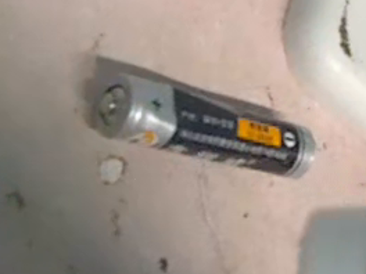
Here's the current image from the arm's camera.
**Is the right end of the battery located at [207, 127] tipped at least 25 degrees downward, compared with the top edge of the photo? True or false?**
false

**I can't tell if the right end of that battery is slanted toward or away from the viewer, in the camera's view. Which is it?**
away

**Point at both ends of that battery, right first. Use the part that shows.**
[314, 157] and [97, 96]

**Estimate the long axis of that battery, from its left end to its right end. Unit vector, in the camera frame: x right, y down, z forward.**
(0.80, 0.21, 0.57)

